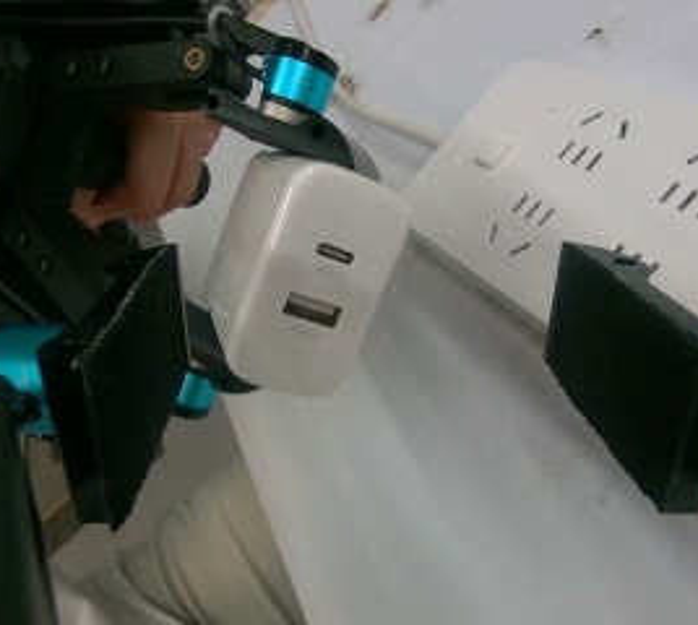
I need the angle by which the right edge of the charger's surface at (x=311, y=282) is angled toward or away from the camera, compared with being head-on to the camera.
7 degrees away.
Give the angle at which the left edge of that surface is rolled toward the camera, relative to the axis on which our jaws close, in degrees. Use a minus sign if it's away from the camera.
7
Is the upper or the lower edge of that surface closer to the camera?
Upper.
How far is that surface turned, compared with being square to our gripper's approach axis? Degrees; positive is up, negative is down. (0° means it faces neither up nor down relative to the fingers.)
0
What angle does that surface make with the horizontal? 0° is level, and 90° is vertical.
64 degrees.
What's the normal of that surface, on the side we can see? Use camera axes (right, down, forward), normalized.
(0.18, 0.31, -0.93)
